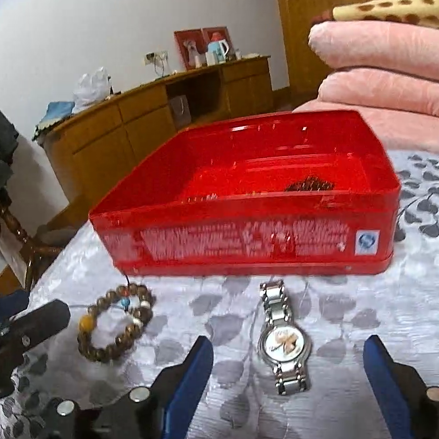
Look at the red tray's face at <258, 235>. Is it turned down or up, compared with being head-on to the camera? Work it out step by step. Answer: Normal (right, down, forward): (-0.28, 0.56, -0.78)
Result: down
